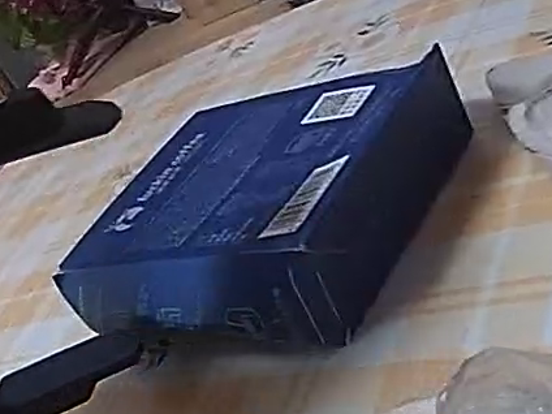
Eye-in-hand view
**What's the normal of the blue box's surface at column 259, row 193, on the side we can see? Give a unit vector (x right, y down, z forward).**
[-0.49, -0.78, -0.39]

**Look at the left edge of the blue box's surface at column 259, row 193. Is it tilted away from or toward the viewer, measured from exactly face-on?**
Away.

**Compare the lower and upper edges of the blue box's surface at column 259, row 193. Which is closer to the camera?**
Lower.

